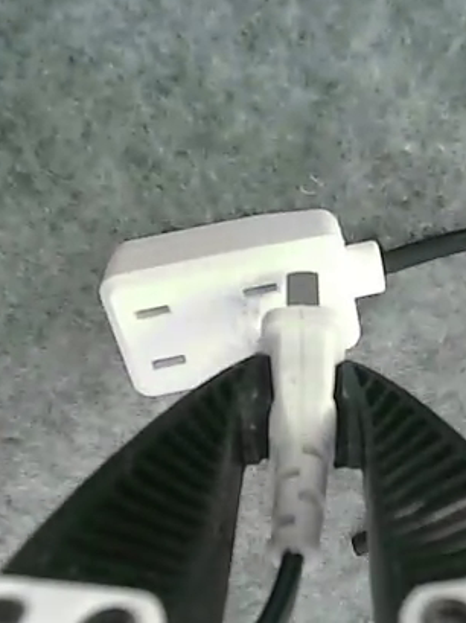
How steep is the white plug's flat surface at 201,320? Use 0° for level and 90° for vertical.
2 deg
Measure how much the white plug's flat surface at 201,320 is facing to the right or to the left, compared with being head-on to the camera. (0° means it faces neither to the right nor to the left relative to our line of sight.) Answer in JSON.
{"direction": "left", "degrees": 9}
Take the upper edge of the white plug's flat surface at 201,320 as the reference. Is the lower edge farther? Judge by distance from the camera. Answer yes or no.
yes
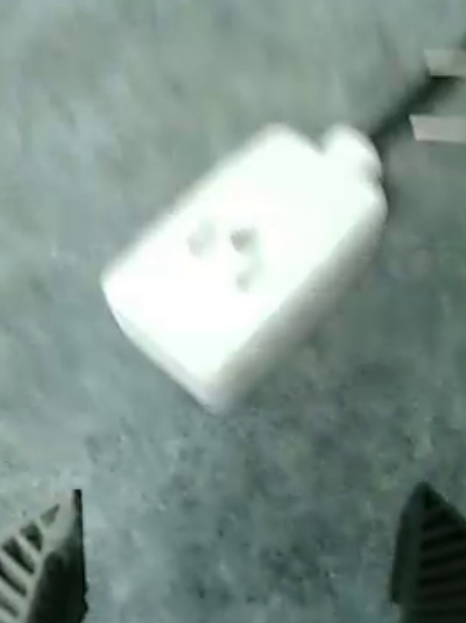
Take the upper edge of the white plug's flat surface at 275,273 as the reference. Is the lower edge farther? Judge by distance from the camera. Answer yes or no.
no
